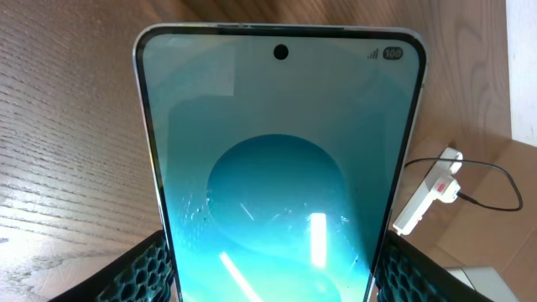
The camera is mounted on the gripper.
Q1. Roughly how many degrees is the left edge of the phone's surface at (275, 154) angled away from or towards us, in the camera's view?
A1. 2° away from us

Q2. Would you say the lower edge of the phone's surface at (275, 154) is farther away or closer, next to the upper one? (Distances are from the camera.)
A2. Farther away

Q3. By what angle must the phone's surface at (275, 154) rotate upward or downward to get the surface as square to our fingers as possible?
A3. Turn it 1° downward

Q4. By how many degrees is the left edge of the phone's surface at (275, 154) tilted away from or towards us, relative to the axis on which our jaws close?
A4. 3° away from us

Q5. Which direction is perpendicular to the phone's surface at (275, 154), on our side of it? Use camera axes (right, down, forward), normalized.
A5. x=-0.06, y=0.42, z=-0.91

